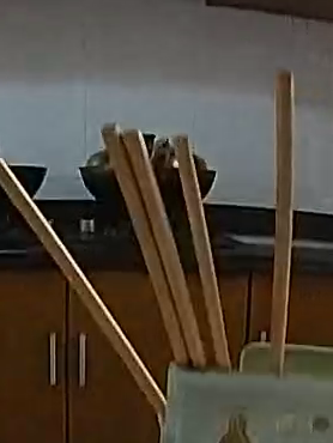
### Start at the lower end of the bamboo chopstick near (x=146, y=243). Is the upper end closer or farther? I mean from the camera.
closer

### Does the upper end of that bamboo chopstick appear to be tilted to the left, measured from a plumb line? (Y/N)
Y

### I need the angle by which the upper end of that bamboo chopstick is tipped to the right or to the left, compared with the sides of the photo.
left by 17°

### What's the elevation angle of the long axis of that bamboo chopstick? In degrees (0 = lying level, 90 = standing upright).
60°

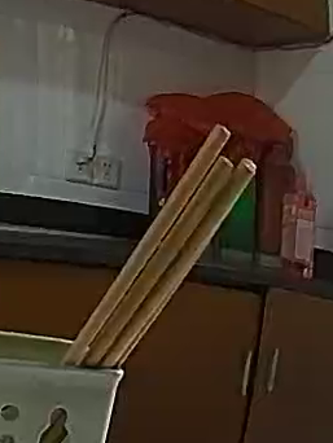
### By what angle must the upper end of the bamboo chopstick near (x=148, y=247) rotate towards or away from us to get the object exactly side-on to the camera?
turn it away from us by 7°

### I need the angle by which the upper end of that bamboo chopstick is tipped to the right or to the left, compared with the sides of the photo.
right by 33°

